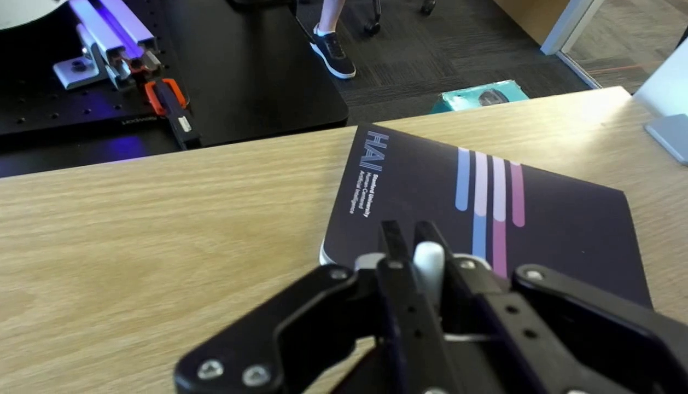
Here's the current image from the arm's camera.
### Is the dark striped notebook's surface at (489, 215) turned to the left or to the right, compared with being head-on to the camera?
right

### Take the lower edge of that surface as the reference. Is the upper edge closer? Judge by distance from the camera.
no

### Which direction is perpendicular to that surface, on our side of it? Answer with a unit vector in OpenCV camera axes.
x=0.16, y=-0.59, z=-0.79

